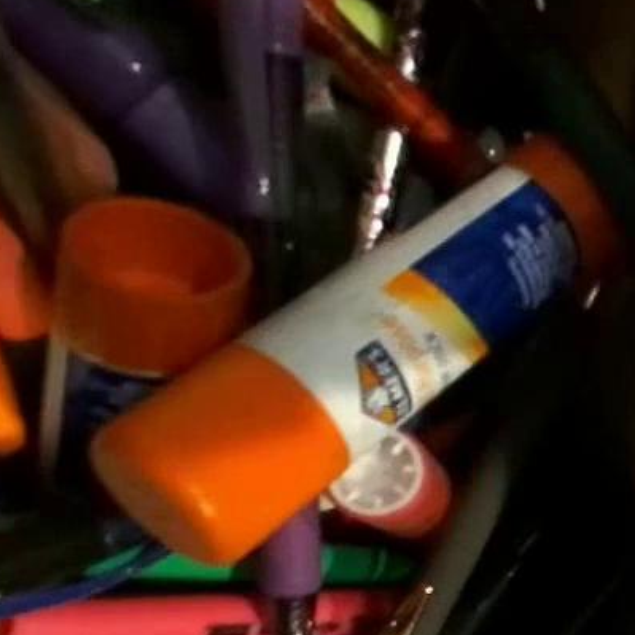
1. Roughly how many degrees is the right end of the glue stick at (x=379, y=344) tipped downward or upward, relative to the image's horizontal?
Up by 36°.
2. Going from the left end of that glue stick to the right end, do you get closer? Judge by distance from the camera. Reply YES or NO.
NO
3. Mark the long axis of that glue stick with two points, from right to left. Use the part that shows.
(x=595, y=188) and (x=136, y=521)
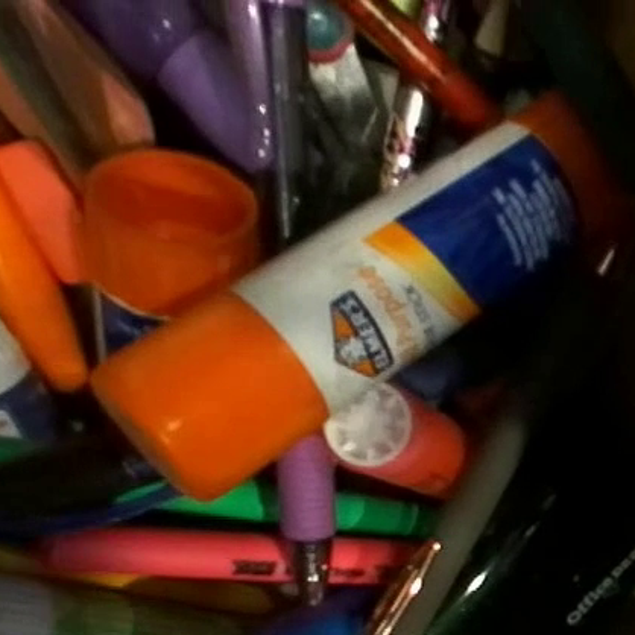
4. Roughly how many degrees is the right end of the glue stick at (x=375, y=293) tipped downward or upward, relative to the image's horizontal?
Up by 34°.
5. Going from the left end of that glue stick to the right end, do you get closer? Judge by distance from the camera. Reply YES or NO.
NO
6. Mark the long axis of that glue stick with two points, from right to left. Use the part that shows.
(x=594, y=146) and (x=139, y=449)
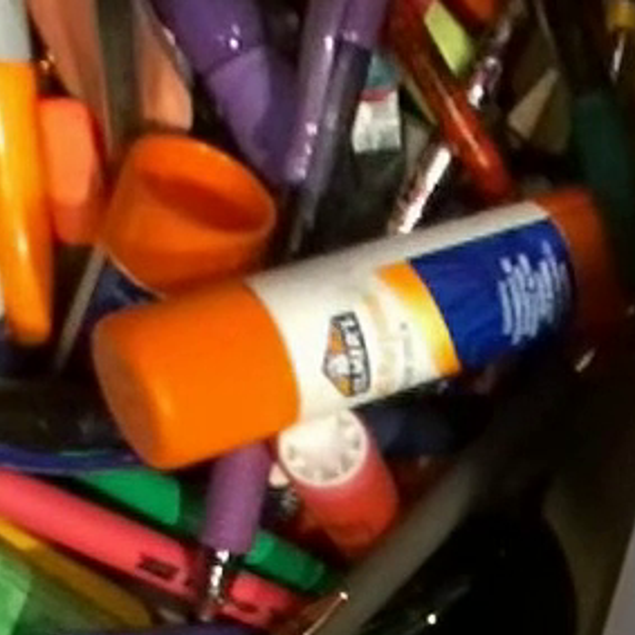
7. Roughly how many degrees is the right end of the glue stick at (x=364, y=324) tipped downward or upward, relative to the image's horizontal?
Up by 19°.
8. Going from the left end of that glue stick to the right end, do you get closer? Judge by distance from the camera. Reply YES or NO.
NO
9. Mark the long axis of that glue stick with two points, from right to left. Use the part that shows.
(x=607, y=242) and (x=110, y=410)
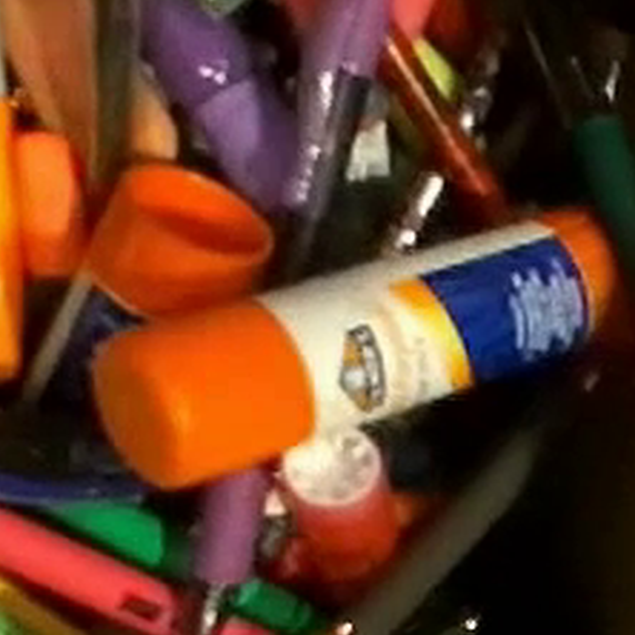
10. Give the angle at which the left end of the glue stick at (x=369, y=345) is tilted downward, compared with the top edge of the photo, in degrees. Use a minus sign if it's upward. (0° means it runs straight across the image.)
18
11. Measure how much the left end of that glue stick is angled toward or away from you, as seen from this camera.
Toward by 27°.
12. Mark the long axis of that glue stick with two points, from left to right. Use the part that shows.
(x=106, y=431) and (x=616, y=265)
